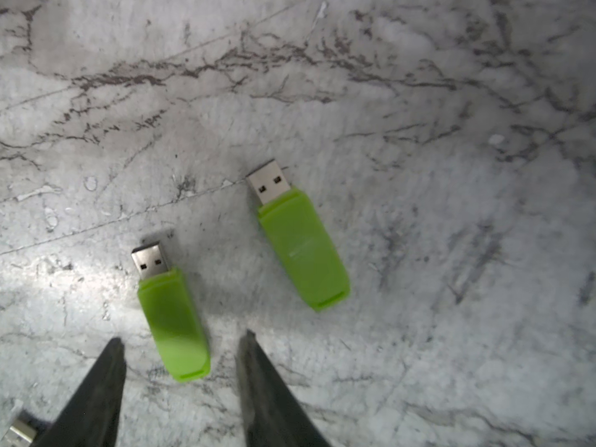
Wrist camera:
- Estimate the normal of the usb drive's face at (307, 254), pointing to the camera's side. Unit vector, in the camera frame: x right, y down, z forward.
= [0.28, 0.30, -0.91]
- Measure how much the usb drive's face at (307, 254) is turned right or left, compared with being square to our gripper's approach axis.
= left by 5 degrees
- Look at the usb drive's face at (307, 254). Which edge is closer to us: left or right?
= left
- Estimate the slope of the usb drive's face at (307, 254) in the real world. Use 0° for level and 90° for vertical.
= 3 degrees
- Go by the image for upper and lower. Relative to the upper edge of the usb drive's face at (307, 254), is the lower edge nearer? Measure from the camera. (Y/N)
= N
